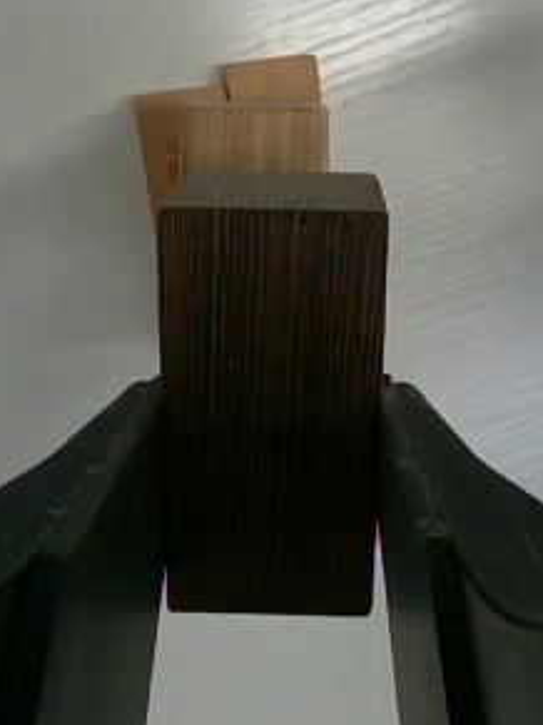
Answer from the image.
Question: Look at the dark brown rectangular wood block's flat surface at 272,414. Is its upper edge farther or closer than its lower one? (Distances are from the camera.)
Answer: Closer.

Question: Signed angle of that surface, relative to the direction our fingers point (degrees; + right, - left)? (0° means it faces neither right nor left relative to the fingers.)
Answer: 1

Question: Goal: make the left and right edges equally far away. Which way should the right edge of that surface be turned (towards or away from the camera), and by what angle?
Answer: Turn it away from the camera by 1°.

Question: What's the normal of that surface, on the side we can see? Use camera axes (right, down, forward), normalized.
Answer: x=-0.02, y=0.32, z=-0.95

